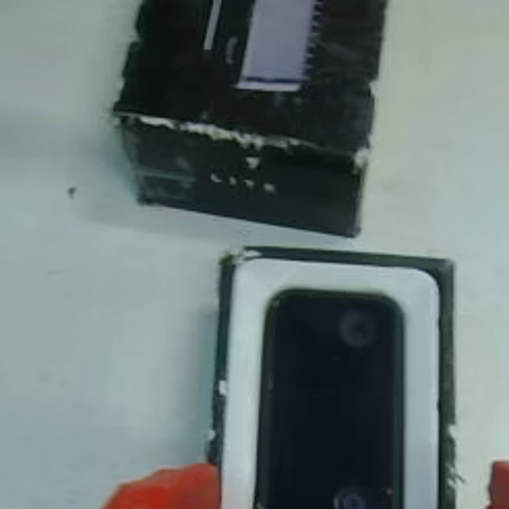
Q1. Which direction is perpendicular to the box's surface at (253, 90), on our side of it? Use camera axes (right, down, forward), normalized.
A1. [-0.04, -0.53, -0.84]

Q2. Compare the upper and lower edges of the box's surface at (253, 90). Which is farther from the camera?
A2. Upper

